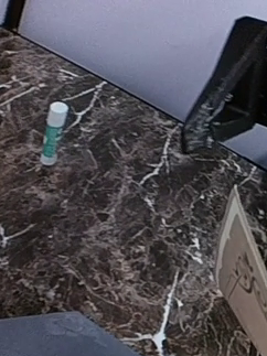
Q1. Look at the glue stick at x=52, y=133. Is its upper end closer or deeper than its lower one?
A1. Closer.

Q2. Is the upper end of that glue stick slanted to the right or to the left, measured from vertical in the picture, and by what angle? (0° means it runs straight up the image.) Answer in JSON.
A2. {"direction": "right", "degrees": 13}

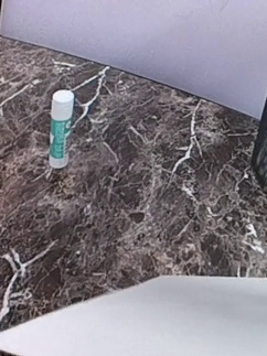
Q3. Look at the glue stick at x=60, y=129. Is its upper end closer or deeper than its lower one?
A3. Closer.

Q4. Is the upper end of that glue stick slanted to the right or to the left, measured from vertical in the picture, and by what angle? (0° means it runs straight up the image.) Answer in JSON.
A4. {"direction": "right", "degrees": 5}

